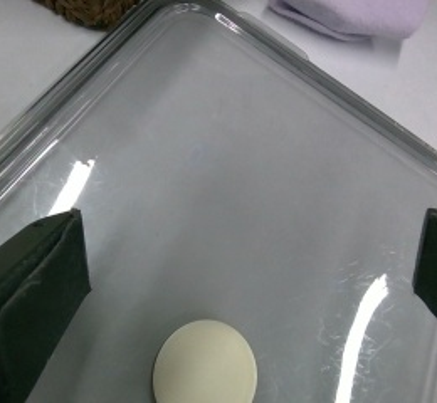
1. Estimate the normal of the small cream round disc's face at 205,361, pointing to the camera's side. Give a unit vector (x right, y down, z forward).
(0.32, -0.34, -0.89)
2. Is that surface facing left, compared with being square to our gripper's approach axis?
nope
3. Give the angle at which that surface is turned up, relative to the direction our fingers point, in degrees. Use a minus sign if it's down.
38
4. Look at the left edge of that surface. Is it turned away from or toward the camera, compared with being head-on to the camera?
toward
